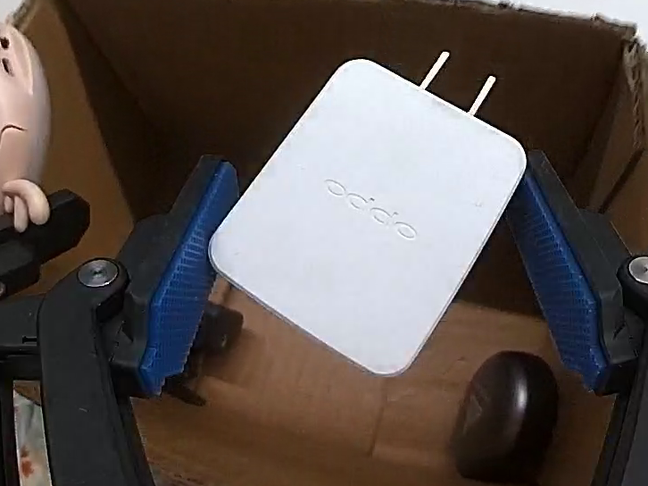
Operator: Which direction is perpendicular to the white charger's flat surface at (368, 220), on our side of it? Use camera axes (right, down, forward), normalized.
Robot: x=-0.03, y=-0.15, z=-0.99
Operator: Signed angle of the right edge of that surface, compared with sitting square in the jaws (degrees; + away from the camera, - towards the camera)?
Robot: 2
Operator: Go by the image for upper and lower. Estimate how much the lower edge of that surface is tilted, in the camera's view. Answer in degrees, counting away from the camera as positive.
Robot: -11
